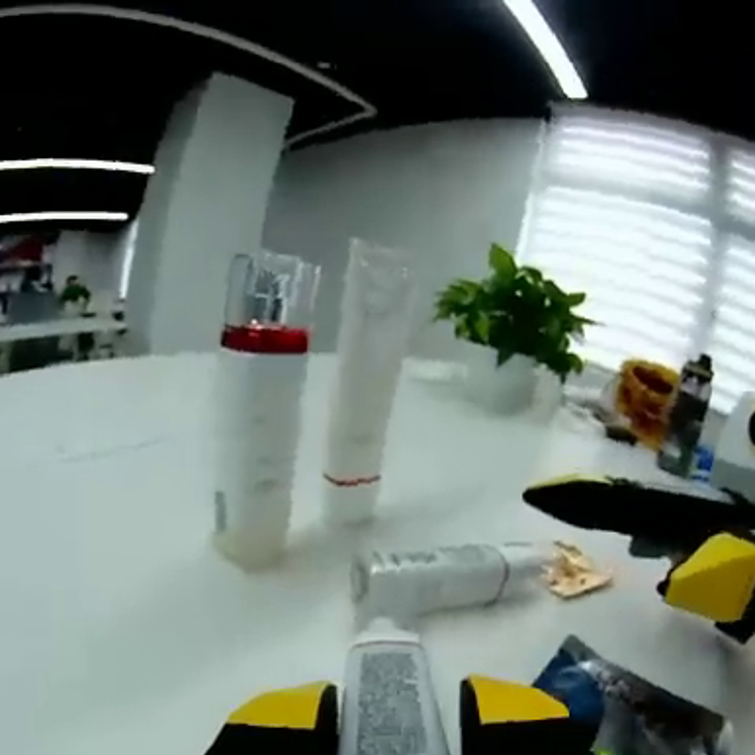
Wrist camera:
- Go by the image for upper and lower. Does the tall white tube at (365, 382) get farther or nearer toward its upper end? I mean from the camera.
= nearer
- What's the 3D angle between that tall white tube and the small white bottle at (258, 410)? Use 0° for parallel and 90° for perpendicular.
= 2°
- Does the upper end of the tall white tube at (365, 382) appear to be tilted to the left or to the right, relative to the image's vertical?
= to the right
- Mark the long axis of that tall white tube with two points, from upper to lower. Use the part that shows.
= (387, 242) and (346, 524)
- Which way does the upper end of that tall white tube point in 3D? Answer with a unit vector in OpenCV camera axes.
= x=0.15, y=-0.98, z=-0.12
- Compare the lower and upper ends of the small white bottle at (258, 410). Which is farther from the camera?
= the lower end
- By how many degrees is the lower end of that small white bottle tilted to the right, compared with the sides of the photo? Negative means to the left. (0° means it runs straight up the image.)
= -6
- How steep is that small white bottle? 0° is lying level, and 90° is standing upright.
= 88°
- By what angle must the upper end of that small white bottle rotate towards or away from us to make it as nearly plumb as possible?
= turn it towards us by 2°
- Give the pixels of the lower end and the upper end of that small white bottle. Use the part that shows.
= (249, 568) and (280, 254)
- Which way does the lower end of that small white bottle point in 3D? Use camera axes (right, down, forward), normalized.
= x=-0.17, y=0.98, z=0.11
